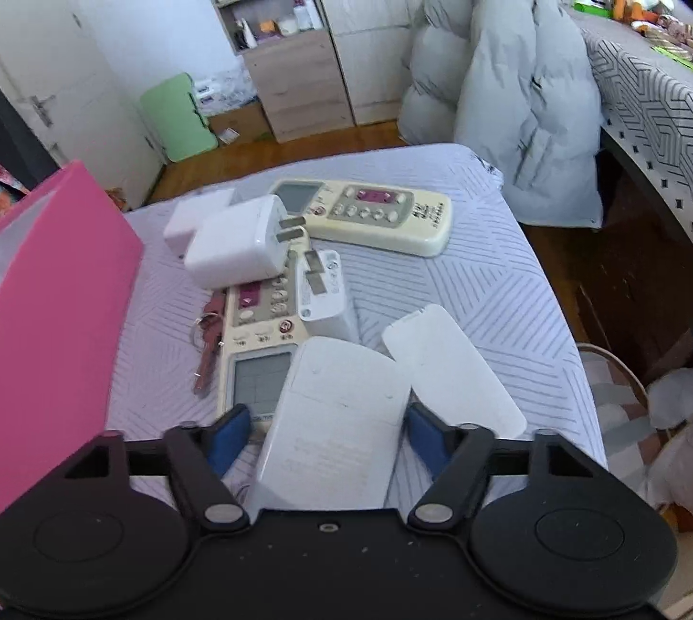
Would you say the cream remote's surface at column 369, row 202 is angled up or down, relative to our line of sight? up
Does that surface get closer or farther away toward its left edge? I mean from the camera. farther away
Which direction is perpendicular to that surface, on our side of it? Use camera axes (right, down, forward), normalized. (-0.19, -0.55, -0.81)
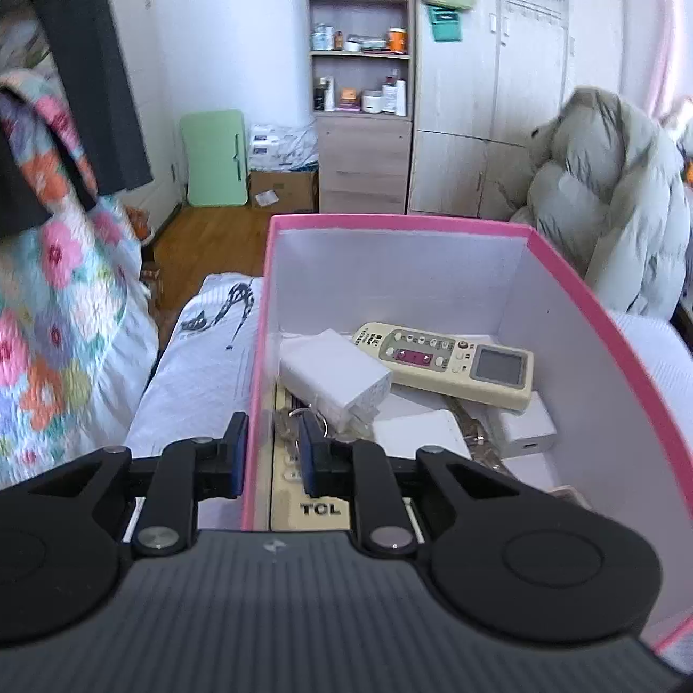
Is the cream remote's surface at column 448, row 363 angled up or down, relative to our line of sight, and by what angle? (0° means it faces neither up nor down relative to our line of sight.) up by 49°
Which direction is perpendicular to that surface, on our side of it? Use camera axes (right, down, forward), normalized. (-0.07, -0.78, -0.63)
